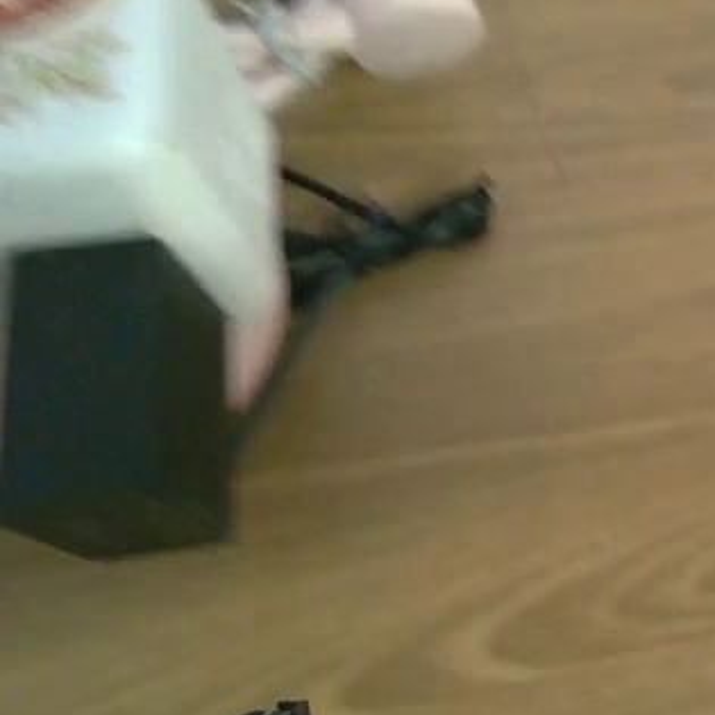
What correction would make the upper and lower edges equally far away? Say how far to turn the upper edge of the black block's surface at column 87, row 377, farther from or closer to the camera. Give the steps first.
Normal (right, down, forward): x=-0.06, y=-0.41, z=-0.91
Result: Turn it 23 deg closer to the camera.
